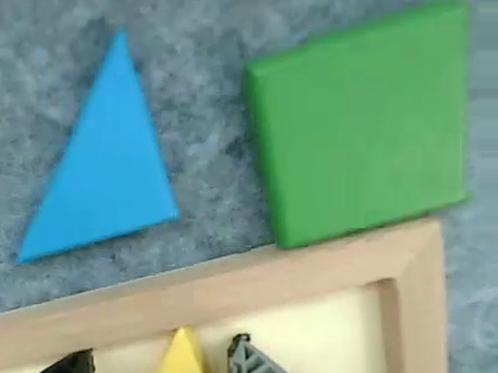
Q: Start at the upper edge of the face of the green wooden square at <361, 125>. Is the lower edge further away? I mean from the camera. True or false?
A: true
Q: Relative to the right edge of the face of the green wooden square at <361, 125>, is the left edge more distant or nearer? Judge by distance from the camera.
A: nearer
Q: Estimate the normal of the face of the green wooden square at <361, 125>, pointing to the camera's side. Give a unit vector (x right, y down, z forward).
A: x=0.20, y=0.29, z=-0.93
